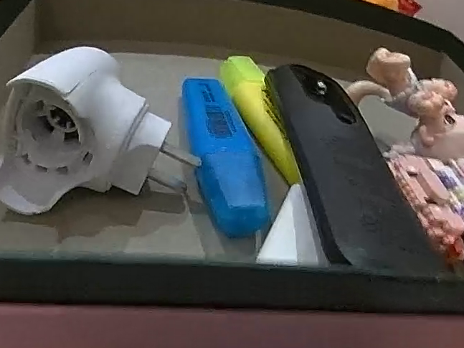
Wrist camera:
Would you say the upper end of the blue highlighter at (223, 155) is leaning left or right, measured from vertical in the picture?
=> left
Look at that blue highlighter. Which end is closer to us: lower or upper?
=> lower
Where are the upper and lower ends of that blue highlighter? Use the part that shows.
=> (197, 75) and (247, 235)
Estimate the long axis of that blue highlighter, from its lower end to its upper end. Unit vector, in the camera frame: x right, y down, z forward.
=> x=-0.19, y=-0.64, z=0.74
